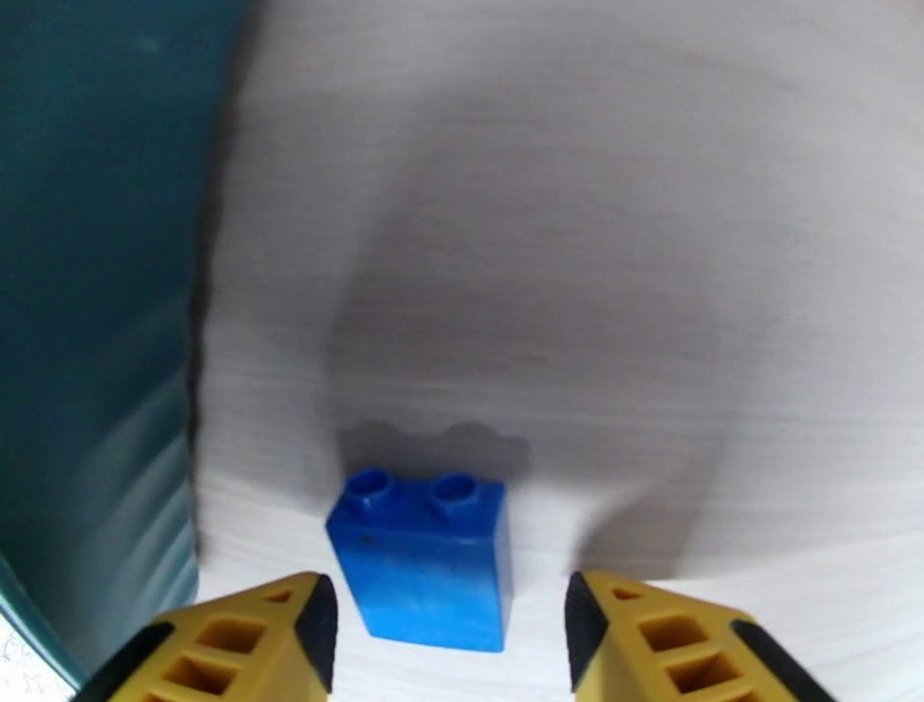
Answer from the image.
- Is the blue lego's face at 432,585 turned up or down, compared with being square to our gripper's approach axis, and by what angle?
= 2 degrees up
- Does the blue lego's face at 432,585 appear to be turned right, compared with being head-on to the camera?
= no
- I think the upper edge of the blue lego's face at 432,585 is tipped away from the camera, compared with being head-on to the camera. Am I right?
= no
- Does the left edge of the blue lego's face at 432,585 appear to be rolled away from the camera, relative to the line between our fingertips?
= yes
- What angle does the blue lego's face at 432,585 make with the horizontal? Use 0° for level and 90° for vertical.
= 2 degrees
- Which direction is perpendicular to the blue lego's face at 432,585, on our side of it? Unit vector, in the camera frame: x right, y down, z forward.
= x=-0.17, y=0.40, z=-0.90
